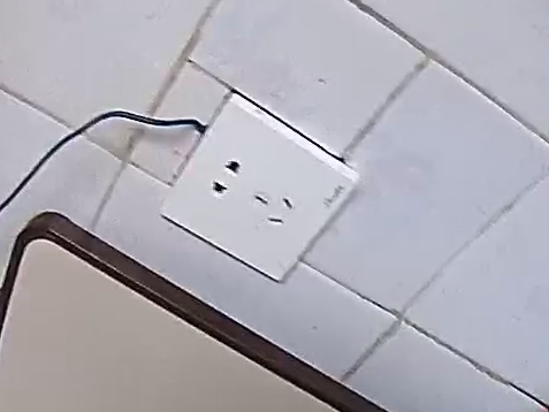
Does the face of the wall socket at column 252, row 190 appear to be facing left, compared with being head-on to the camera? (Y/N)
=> Y
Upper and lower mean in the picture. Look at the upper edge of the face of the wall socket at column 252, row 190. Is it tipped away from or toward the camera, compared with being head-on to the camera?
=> toward the camera
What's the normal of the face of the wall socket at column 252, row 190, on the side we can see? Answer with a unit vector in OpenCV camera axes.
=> (-0.24, 0.55, -0.80)
